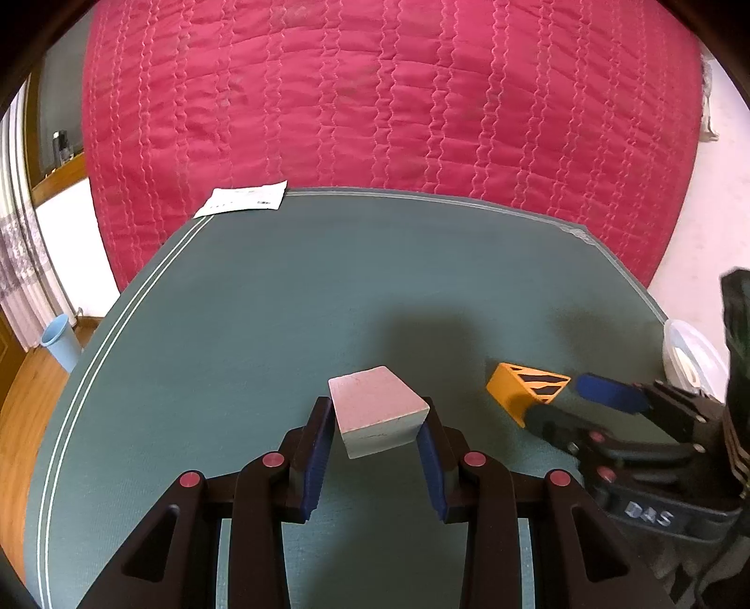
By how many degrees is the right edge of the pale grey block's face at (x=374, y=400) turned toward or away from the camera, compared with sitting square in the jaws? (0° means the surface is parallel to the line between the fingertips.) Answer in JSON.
{"direction": "toward", "degrees": 7}
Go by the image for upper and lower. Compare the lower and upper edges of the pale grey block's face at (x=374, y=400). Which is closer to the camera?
The lower edge.
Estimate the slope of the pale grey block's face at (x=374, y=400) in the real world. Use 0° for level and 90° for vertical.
32°.
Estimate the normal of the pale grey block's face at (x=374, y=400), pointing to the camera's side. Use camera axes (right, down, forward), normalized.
(-0.12, -0.98, -0.17)
